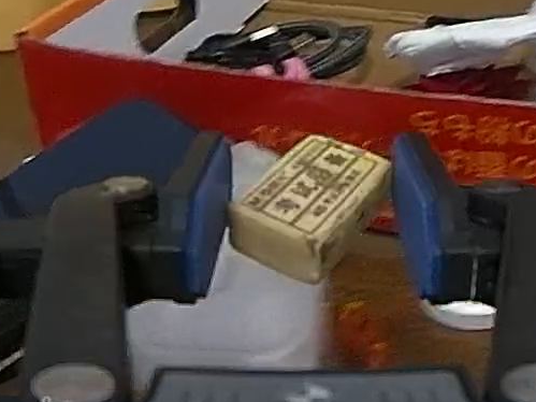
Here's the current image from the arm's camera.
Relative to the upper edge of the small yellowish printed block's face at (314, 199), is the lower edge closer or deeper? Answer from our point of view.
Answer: closer
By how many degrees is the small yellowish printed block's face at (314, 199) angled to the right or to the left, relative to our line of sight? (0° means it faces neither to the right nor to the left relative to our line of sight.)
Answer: 2° left
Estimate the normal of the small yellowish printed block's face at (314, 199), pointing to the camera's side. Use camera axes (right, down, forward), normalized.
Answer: [-0.06, -0.68, -0.73]
